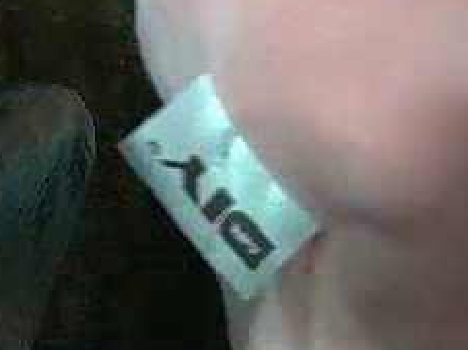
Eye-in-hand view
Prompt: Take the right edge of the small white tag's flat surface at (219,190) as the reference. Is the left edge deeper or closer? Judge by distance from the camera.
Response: Deeper

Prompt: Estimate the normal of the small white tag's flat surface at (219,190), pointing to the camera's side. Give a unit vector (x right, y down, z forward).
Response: (-0.36, 0.24, -0.90)

